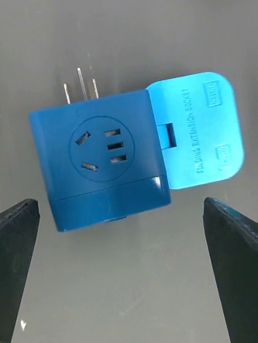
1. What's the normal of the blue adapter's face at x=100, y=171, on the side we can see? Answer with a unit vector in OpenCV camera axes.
(0.17, 0.05, -0.98)
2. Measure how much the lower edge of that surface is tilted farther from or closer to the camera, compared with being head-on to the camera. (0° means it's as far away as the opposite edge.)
farther by 3 deg
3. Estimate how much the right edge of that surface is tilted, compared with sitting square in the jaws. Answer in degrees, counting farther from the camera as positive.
9
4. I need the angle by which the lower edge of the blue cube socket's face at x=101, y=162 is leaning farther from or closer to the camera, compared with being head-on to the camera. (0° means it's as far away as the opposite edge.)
farther by 1 deg
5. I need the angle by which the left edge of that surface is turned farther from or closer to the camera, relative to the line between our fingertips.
closer by 9 deg
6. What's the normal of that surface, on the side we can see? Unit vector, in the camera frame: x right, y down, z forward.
(0.17, 0.05, -0.99)
